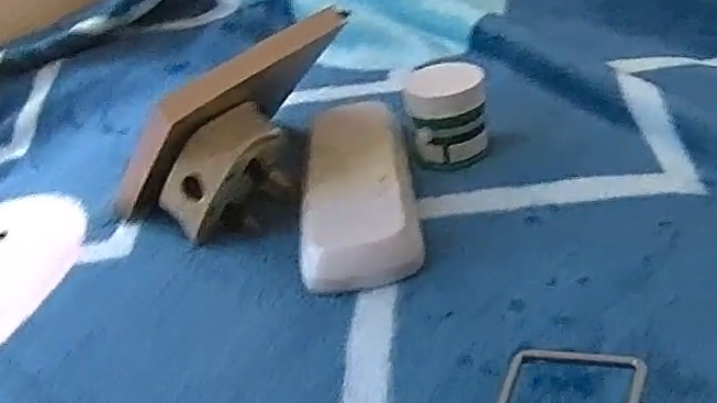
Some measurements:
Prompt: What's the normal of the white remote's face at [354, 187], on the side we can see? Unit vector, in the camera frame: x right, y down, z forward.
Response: x=-0.18, y=-0.83, z=-0.52

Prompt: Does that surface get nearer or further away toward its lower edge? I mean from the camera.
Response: Nearer.

